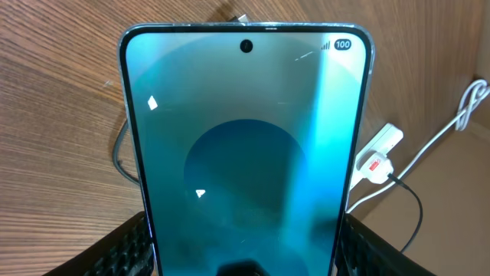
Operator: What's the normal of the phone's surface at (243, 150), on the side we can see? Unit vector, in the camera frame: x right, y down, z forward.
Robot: [0.01, 0.33, -0.94]
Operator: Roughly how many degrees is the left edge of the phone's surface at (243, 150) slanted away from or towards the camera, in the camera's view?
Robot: 0°.
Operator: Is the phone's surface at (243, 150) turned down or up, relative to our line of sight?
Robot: Down.
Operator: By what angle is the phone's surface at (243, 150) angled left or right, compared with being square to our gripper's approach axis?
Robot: 1° right.
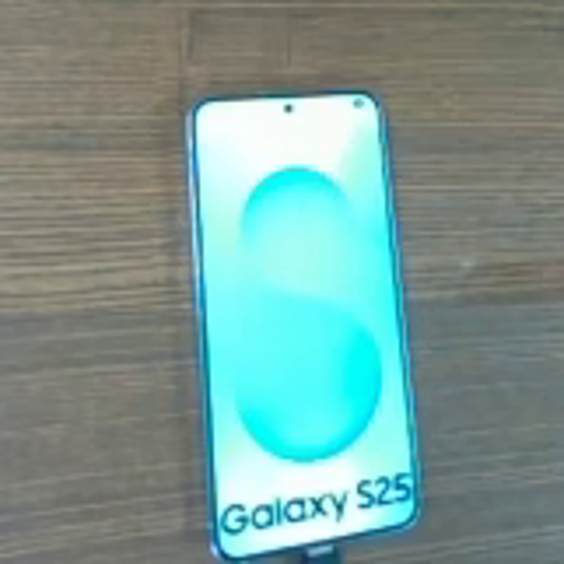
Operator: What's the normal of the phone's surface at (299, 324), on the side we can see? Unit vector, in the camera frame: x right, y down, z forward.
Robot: [0.24, -0.02, -0.97]
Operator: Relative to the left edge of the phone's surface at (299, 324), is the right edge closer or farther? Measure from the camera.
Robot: Farther.
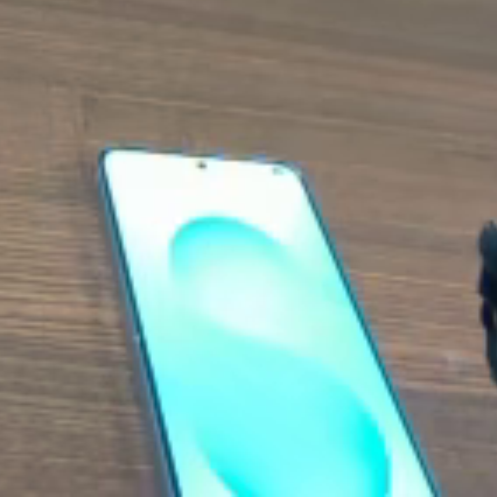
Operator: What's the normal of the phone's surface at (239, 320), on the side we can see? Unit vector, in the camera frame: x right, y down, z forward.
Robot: [0.32, -0.65, -0.69]
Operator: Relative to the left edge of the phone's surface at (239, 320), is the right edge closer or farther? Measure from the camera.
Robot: Farther.
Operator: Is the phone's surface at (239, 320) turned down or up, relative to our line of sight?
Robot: Up.
